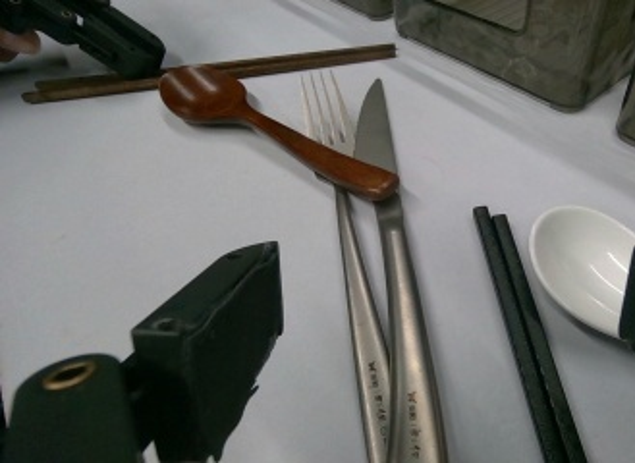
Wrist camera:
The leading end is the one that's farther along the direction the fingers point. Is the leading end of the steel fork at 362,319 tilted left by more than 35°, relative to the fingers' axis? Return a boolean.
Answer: false
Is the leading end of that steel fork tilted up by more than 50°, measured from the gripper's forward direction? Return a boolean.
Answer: false
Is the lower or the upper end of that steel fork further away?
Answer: the upper end
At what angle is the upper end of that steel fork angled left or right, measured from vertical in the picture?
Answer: left by 10°
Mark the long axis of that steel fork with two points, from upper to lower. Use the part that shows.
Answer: 340,191 and 387,461
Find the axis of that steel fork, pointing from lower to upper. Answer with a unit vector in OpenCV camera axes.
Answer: x=-0.08, y=-0.73, z=0.68
